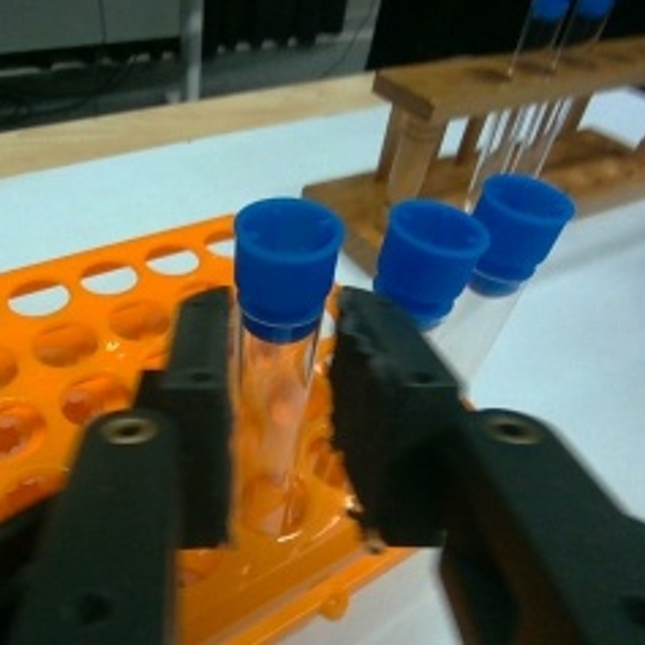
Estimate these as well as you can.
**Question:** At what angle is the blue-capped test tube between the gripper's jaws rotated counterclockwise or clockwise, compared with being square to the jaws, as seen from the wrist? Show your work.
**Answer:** Ends: lower column 260, row 533; upper column 293, row 199
Axis, upper to lower (right, down, forward): x=-0.12, y=0.83, z=0.54
Fingers: x=-0.15, y=-0.31, z=0.94
Result: clockwise by 2°

